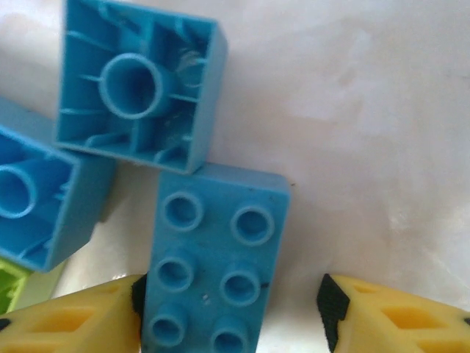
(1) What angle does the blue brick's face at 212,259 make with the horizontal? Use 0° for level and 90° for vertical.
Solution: 1 degree
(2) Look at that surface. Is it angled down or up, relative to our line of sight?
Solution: down
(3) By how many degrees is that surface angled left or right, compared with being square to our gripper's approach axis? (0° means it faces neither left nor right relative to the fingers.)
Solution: 4 degrees left
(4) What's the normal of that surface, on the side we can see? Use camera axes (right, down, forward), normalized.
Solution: [-0.06, 0.20, -0.98]
